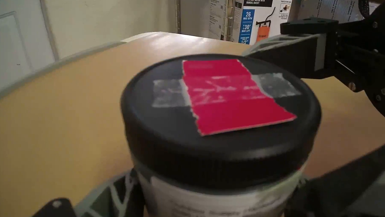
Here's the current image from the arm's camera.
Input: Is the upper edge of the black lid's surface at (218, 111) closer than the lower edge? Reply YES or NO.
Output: NO
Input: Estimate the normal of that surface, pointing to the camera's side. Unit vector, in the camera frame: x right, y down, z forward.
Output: (-0.02, -0.76, -0.65)
